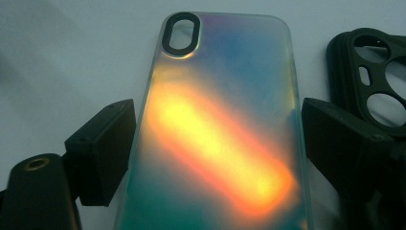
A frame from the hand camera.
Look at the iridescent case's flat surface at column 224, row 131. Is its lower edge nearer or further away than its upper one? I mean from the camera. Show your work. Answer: Normal (right, down, forward): (-0.02, -0.42, -0.91)
Result: nearer
